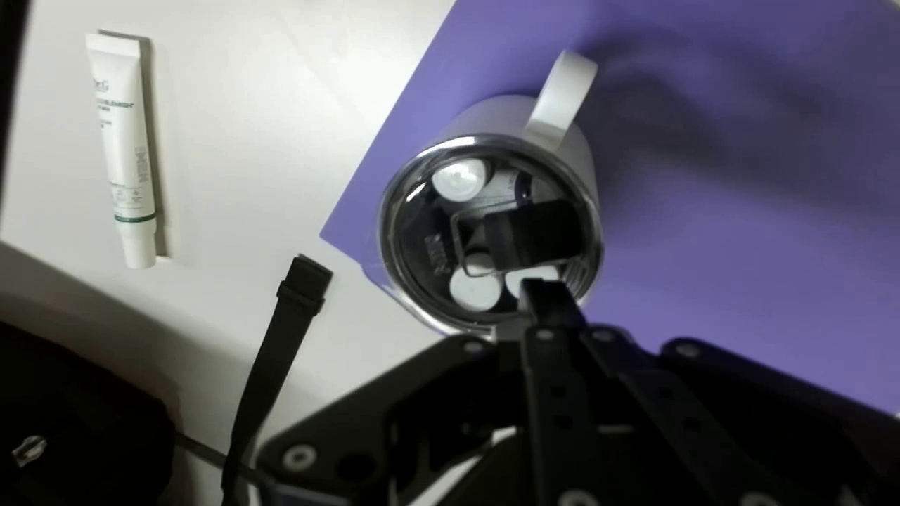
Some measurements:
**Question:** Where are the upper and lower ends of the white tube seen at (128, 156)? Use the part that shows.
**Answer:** (111, 35) and (144, 268)

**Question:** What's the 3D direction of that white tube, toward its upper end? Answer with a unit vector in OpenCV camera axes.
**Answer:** x=0.11, y=-0.91, z=-0.40

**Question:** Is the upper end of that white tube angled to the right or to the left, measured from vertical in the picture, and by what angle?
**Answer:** 8 degrees left.

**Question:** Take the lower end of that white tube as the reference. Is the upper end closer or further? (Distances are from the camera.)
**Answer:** Closer.

